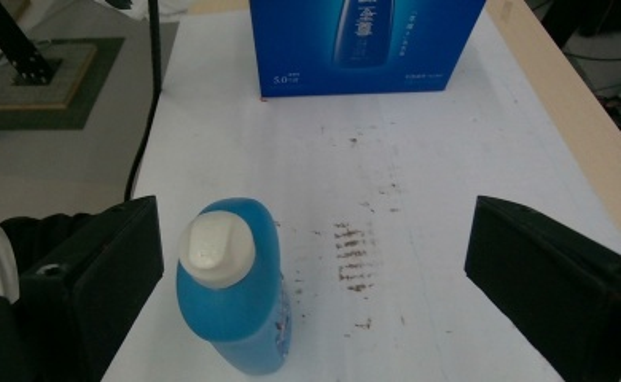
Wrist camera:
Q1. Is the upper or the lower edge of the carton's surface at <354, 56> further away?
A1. the lower edge

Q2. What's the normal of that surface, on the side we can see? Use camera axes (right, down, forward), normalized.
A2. (0.04, 0.85, -0.53)

